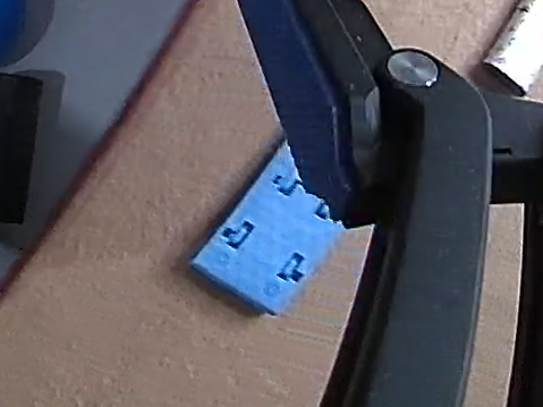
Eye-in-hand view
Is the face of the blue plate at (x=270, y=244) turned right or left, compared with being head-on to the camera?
right
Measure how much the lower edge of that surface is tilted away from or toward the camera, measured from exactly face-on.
5° away
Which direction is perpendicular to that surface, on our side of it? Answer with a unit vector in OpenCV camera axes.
x=0.24, y=0.03, z=-0.97
